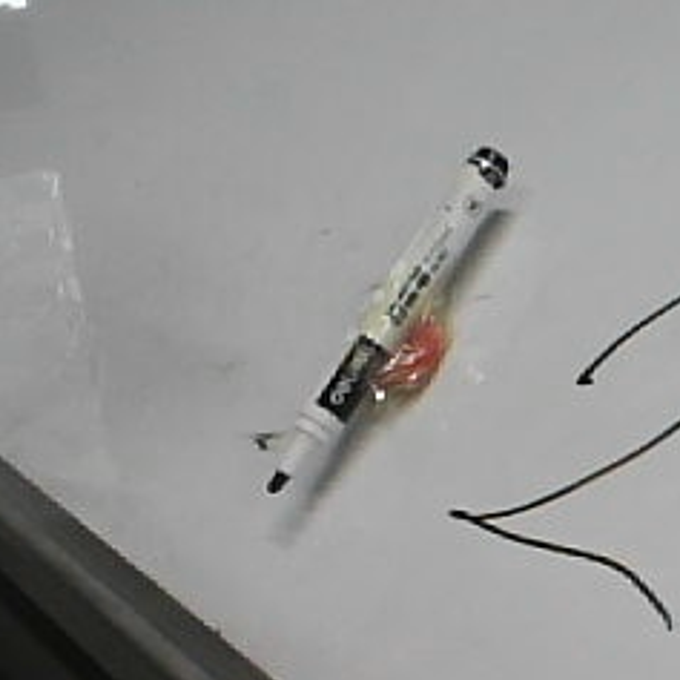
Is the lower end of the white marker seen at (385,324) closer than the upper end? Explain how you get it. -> Ends: lower (272,493); upper (499,153)
Axis, upper to lower (right, down, forward): x=-0.55, y=0.81, z=-0.20
Result: Yes.
